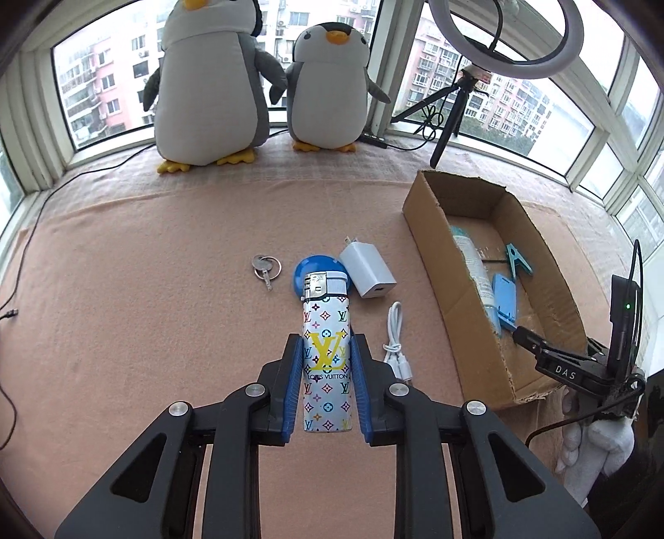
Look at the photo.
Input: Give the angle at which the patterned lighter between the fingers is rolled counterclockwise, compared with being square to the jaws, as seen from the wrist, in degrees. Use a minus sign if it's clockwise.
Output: 2
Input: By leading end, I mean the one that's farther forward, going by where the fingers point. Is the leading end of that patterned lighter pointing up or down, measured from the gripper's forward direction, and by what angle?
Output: Up by 53 degrees.
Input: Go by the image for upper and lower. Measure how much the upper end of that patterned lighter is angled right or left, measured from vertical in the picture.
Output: Left by 1 degree.
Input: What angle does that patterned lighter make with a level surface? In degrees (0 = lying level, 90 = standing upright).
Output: 12 degrees.
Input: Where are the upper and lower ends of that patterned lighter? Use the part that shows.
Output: (325,271) and (328,431)
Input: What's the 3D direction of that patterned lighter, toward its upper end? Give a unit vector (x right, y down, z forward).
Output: (-0.03, -0.92, 0.39)
